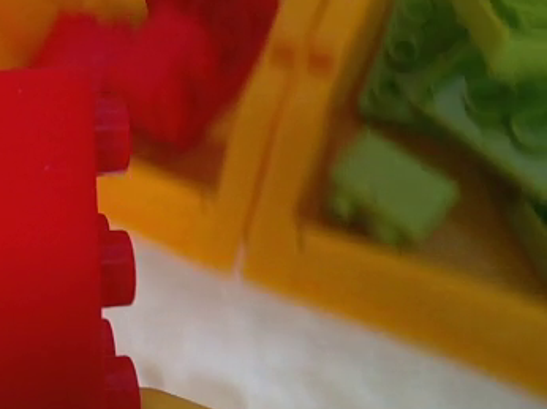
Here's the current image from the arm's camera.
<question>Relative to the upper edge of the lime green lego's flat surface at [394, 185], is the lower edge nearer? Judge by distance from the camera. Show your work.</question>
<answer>Normal (right, down, forward): x=0.01, y=-0.21, z=-0.98
Result: yes</answer>
